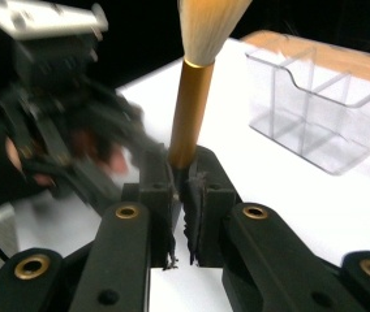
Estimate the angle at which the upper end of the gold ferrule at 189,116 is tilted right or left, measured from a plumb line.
right by 18°
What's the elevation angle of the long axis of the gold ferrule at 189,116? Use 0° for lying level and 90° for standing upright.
72°
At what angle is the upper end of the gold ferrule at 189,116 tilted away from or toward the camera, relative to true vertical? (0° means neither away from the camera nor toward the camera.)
away by 1°
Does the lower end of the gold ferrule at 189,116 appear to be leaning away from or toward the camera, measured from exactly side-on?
away
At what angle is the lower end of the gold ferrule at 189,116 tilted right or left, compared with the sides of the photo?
left by 10°
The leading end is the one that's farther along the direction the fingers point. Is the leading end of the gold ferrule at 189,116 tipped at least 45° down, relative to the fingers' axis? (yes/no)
yes
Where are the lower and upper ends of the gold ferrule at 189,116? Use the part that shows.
179,169 and 199,61
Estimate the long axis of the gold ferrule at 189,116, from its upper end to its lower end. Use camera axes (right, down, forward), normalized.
[-0.15, 0.75, 0.64]
